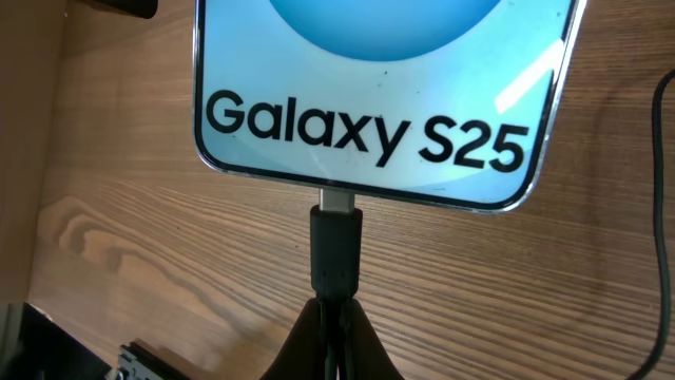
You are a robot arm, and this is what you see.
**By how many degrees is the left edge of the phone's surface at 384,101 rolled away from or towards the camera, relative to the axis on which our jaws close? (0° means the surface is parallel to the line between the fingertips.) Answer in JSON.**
{"direction": "away", "degrees": 10}

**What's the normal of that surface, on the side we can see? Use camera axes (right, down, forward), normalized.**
x=-0.17, y=0.19, z=-0.97

